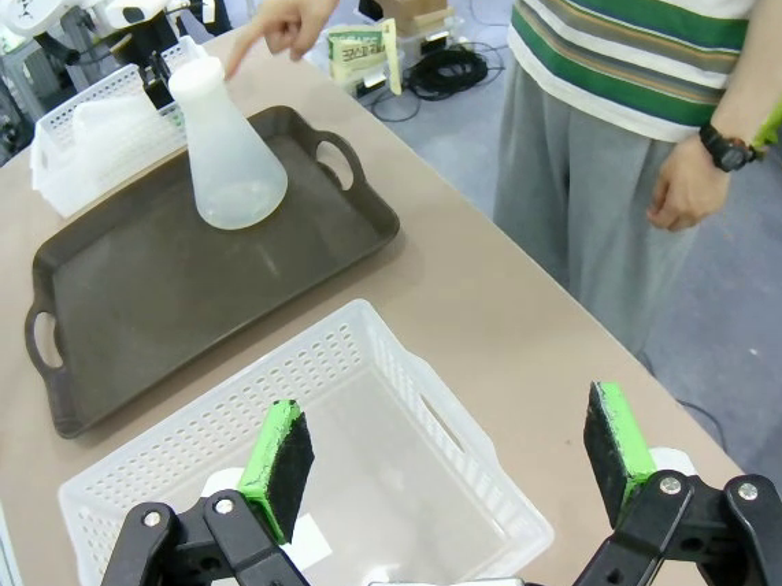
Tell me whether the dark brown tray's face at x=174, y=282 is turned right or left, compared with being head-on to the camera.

Left

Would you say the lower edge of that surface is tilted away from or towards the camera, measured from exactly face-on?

Towards

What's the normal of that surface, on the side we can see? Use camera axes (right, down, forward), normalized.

(-0.12, -0.54, -0.83)

